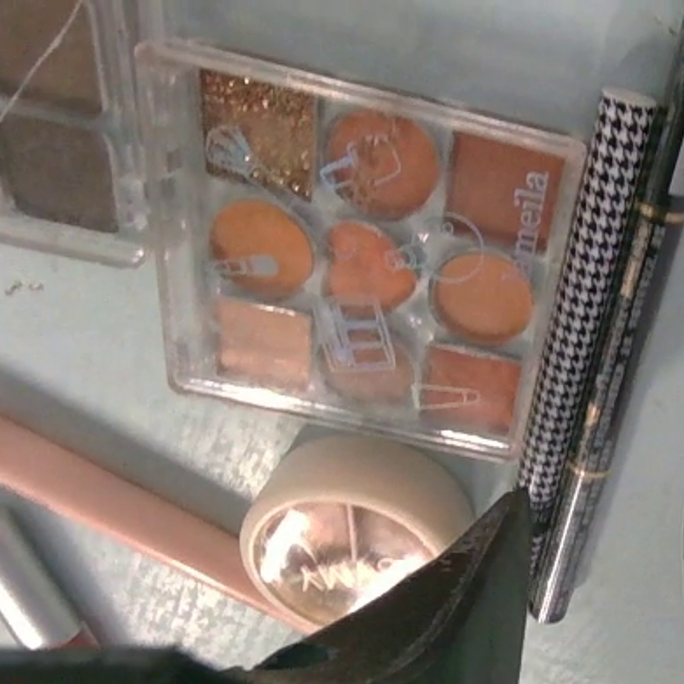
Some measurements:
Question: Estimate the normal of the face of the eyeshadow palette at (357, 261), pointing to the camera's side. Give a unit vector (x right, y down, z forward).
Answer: [-0.33, 0.45, -0.83]

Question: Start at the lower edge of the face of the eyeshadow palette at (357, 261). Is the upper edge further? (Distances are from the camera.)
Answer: no

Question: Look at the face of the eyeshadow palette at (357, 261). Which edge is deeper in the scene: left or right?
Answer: left

